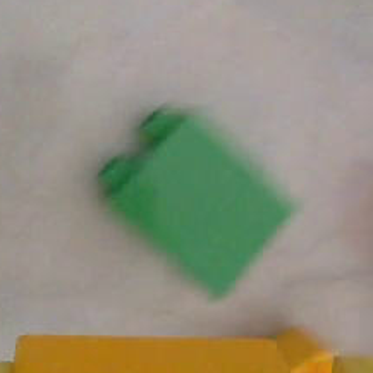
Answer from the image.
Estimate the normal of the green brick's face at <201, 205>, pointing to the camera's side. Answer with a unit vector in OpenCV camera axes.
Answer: (0.26, 0.12, -0.96)
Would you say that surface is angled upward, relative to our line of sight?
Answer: no
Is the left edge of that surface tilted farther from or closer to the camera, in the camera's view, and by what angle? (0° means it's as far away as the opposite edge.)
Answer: closer to the camera by 17°
